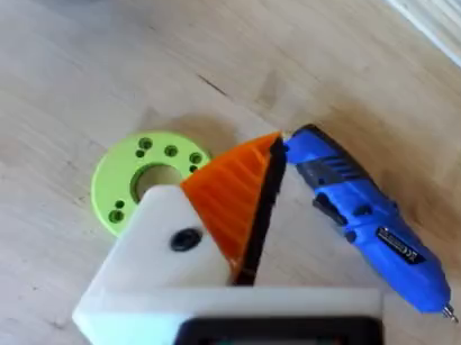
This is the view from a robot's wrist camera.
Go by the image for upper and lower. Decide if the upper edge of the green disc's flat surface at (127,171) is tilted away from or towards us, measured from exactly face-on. Away.
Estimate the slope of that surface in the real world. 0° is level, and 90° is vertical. 1 deg.
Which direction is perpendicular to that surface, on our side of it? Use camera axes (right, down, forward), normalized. x=0.02, y=-0.16, z=-0.99
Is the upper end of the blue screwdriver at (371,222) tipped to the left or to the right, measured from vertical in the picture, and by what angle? Left by 40 deg.
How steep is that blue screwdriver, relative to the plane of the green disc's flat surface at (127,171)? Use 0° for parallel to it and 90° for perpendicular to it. 4 deg.
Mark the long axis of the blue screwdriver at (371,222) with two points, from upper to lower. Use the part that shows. (296,131) and (455,323)
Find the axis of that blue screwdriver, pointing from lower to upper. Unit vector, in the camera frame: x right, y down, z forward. x=-0.61, y=-0.77, z=0.18
